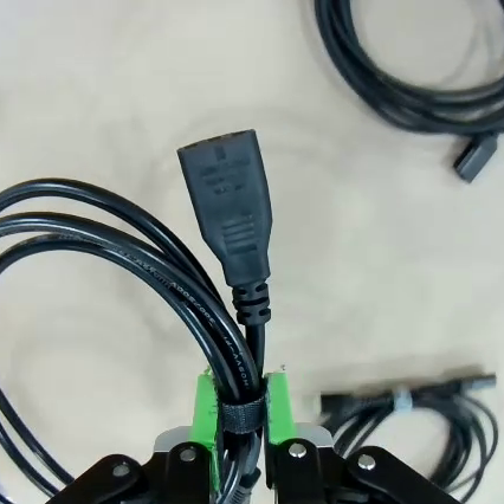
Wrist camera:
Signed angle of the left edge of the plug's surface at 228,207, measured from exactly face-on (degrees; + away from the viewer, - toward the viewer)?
-2
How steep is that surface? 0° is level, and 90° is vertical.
7°
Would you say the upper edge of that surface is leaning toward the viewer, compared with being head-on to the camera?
yes
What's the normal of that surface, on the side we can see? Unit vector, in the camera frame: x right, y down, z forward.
(0.09, 0.29, -0.95)
